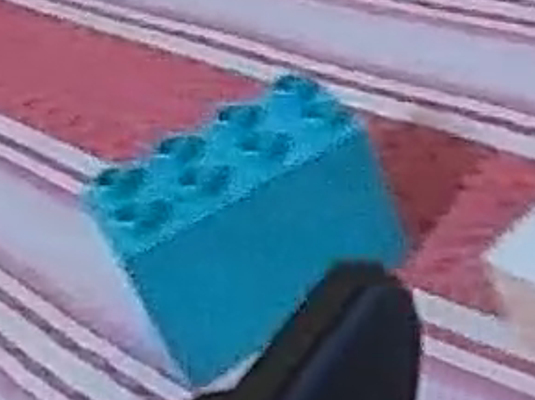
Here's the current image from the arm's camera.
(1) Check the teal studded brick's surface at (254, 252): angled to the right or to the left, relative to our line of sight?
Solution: Right.
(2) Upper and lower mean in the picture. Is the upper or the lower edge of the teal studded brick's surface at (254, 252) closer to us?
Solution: Upper.
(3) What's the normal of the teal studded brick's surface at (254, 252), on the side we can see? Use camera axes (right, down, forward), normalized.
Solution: x=0.36, y=0.43, z=-0.83
